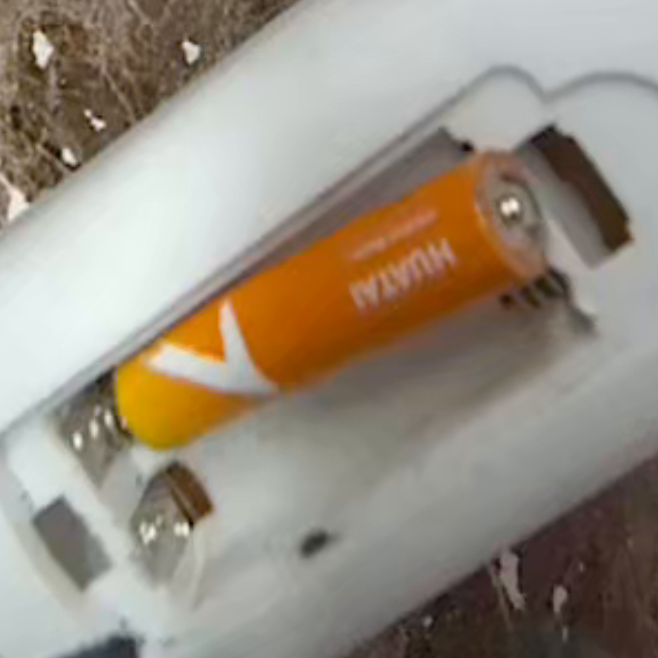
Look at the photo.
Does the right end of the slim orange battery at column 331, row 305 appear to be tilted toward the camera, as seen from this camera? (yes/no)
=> Yes.
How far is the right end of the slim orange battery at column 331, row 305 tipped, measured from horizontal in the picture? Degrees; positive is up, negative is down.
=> 29
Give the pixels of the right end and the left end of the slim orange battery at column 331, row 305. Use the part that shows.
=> column 535, row 193 and column 121, row 421
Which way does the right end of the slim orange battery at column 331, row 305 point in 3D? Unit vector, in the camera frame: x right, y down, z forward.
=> x=0.80, y=-0.39, z=-0.45
